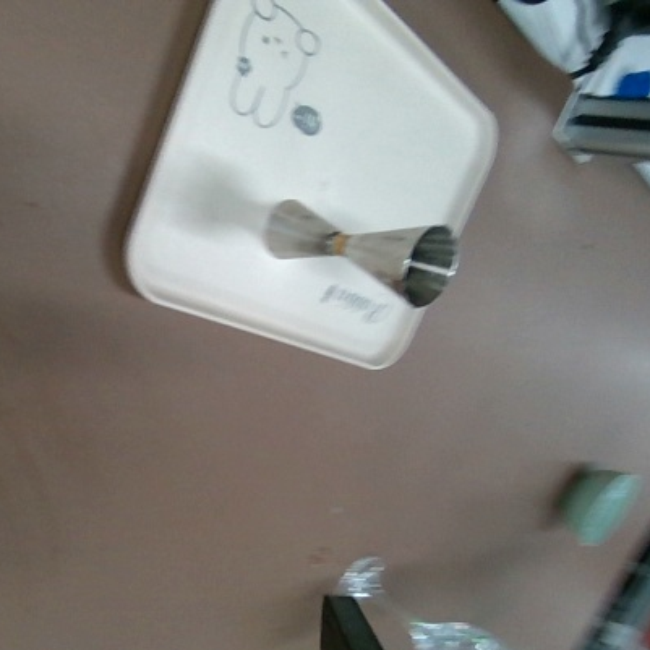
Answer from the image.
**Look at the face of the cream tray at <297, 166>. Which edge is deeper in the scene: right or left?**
right

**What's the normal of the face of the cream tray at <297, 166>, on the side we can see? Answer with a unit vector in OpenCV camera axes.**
x=0.72, y=0.32, z=-0.62

